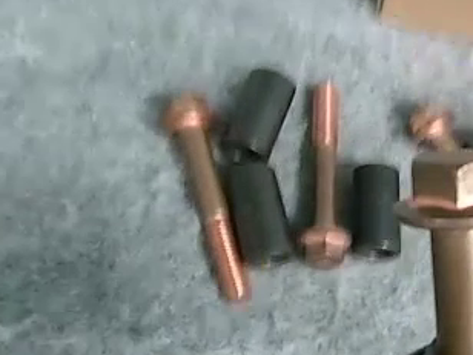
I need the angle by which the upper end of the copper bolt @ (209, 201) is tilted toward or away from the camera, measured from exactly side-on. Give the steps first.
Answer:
Ends: upper (180, 94); lower (235, 302)
Axis, lower to upper (right, down, forward): x=-0.22, y=-0.91, z=0.35
Result: 19° away
